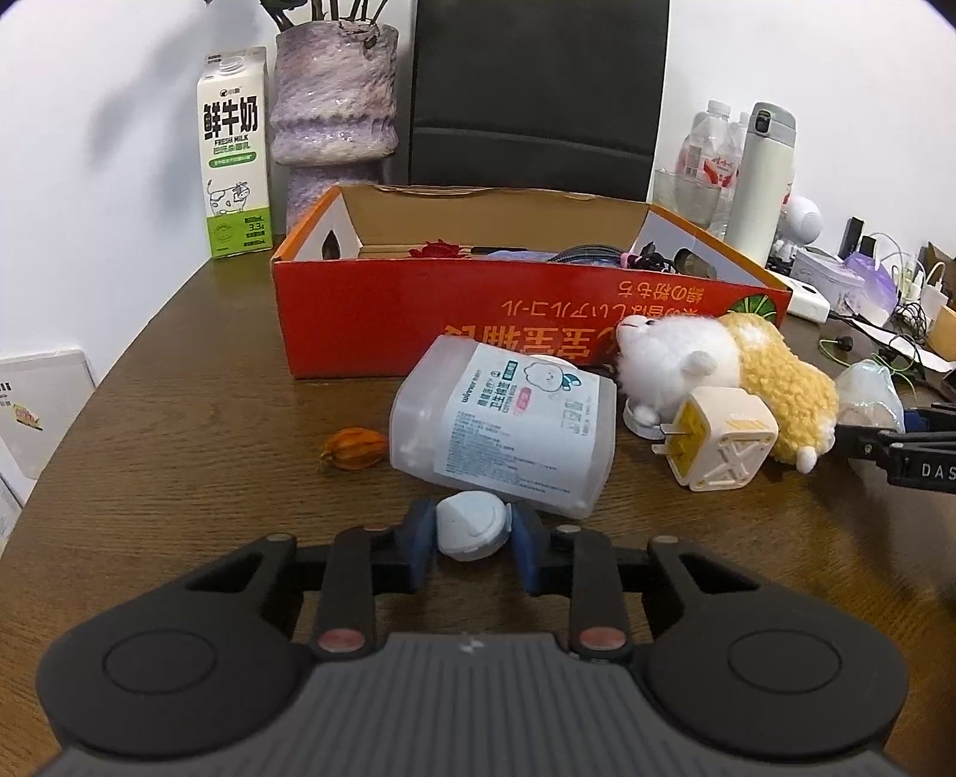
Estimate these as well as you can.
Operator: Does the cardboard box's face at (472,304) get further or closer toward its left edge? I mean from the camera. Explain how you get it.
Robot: Normal (right, down, forward): x=0.14, y=0.63, z=-0.77
Result: closer
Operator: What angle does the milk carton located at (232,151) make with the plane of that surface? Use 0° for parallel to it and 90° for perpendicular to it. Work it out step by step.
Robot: Ends: upper (231,50); lower (242,253)
Axis, lower to upper (right, down, forward): x=0.06, y=-0.82, z=-0.56
Other normal: x=0.14, y=0.63, z=-0.77
Result: 4 degrees
